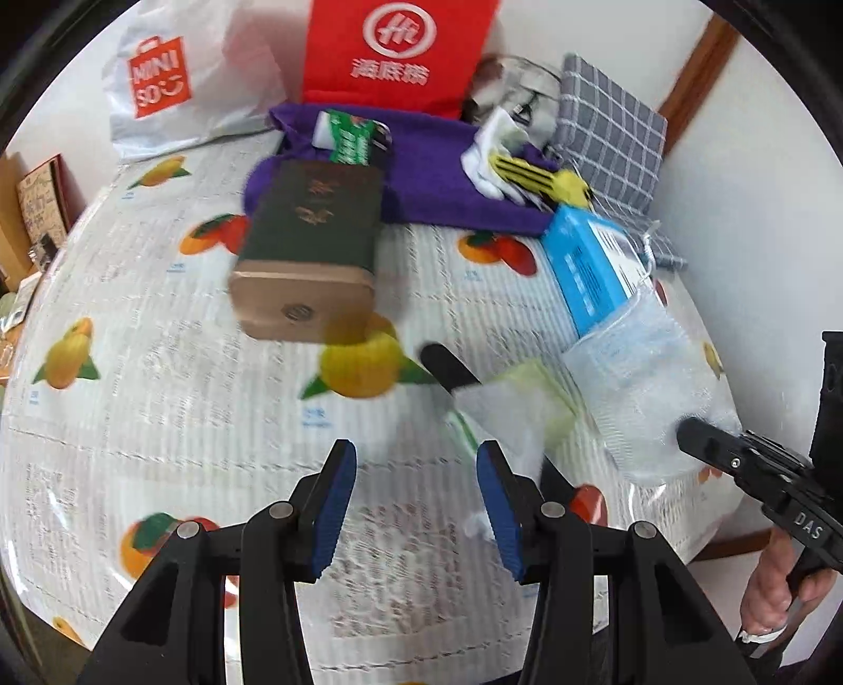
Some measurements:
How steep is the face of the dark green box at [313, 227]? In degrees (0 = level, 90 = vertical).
1°
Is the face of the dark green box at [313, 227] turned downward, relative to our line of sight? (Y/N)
N
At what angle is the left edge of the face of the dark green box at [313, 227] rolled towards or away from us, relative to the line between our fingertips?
13° towards
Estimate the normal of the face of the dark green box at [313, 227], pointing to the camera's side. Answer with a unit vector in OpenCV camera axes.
[0.25, -0.49, -0.84]
